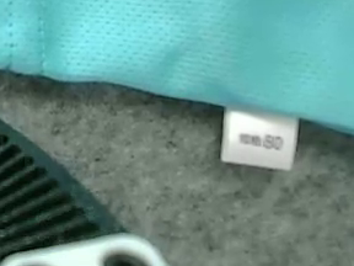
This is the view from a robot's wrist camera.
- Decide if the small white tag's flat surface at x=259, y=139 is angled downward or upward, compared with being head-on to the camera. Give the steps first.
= Normal (right, down, forward): (0.18, 0.43, -0.88)
Result: downward
